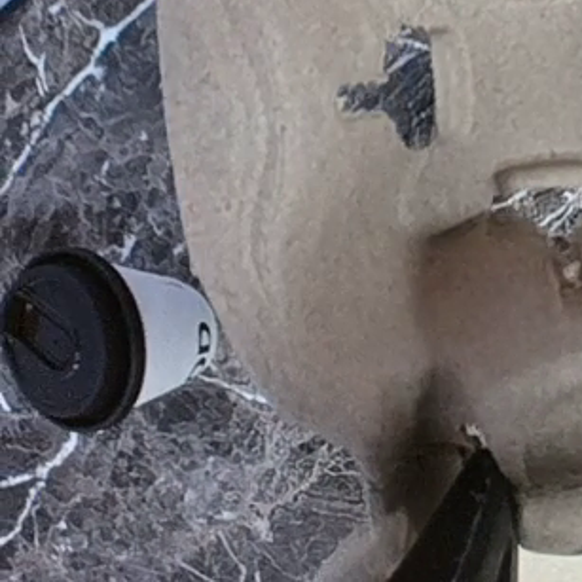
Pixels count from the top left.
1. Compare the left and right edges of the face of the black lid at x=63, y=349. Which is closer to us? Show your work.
Normal (right, down, forward): [-0.38, 0.00, -0.92]
Result: right
